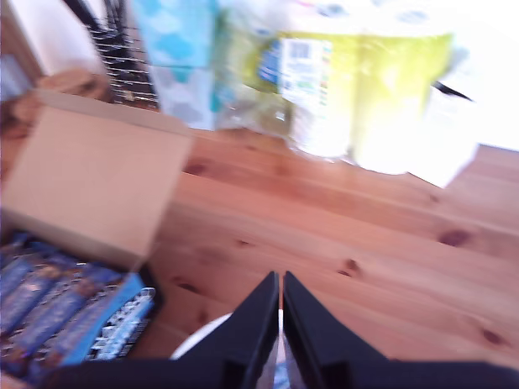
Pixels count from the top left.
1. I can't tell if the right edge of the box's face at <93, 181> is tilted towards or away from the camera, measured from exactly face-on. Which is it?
Towards.
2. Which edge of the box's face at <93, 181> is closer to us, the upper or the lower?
Lower.
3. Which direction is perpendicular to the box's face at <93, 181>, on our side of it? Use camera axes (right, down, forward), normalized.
[-0.30, -0.31, -0.90]
